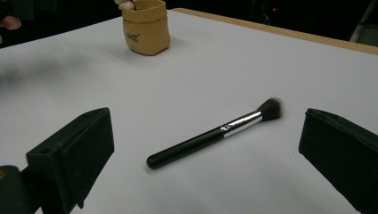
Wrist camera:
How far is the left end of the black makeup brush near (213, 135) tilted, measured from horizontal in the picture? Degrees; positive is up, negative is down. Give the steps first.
Ends: left (147, 165); right (282, 105)
Result: -24
